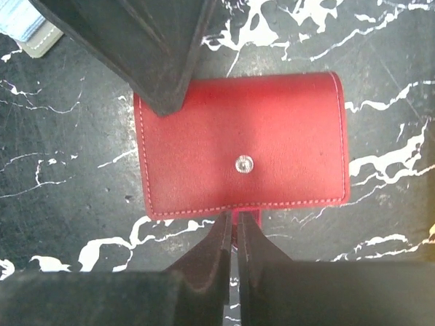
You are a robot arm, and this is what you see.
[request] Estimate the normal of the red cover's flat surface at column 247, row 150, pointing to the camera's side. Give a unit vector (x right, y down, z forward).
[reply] [-0.06, 0.04, -1.00]
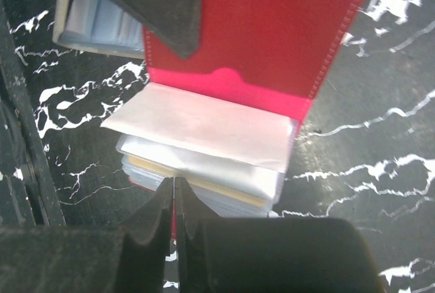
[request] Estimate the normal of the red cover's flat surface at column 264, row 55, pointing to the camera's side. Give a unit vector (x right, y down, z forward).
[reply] [-0.23, 0.66, -0.72]
